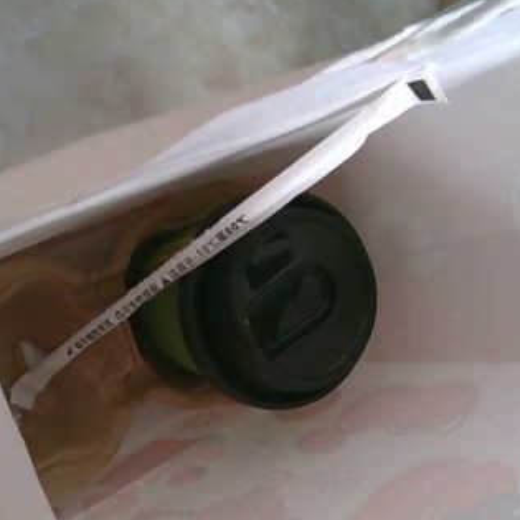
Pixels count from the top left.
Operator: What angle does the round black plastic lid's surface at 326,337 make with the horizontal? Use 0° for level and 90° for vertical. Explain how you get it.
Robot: Normal (right, down, forward): (0.53, -0.07, -0.84)
Up: (0.59, -0.15, -0.80)
Result: 6 deg
